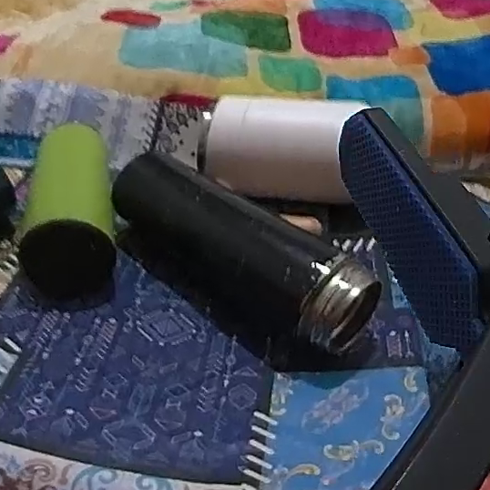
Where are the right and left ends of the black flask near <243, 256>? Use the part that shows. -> <368, 331> and <120, 172>
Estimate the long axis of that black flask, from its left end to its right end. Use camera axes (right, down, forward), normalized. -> [0.71, 0.47, -0.52]
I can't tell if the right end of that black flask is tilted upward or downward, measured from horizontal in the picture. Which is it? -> Downward.
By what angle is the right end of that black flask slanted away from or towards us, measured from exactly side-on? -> Towards us by 33 degrees.
